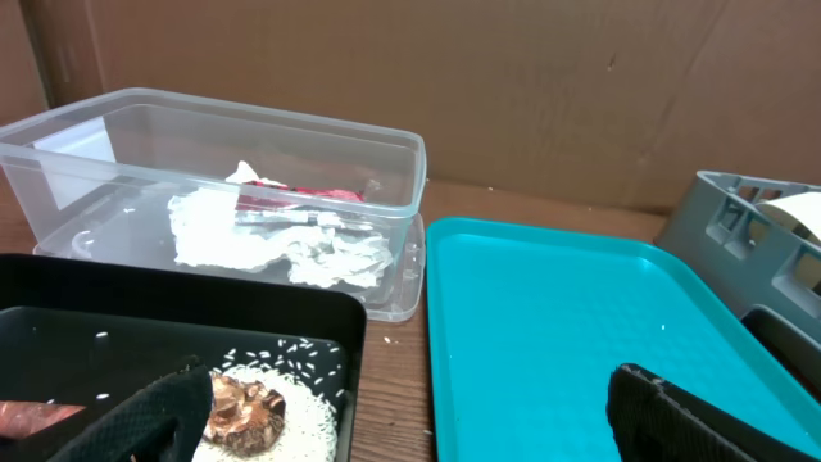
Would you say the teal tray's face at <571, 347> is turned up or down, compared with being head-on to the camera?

Up

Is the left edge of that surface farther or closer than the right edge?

Closer

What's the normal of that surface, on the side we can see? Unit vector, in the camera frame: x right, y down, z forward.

[0.15, -0.85, -0.50]

